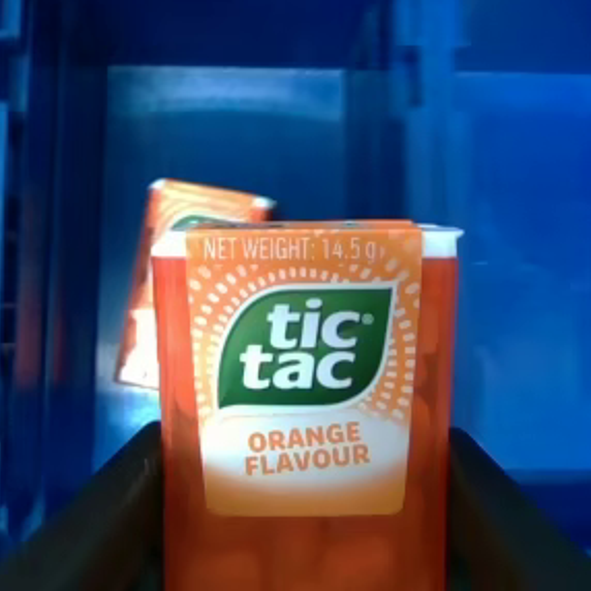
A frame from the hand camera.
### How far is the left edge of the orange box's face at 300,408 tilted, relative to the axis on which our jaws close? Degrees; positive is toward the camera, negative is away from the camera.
3

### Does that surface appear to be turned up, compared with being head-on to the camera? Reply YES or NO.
NO

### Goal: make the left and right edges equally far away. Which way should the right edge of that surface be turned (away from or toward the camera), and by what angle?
0°

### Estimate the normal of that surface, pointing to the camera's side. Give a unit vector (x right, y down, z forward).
(-0.01, 0.14, -0.99)

